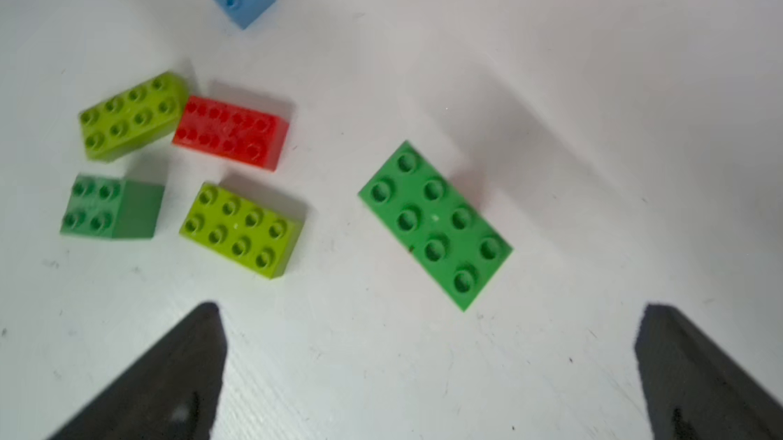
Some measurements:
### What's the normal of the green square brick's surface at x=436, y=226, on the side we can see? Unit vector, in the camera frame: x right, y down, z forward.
(-0.23, 0.08, -0.97)

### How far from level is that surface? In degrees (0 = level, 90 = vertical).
9°

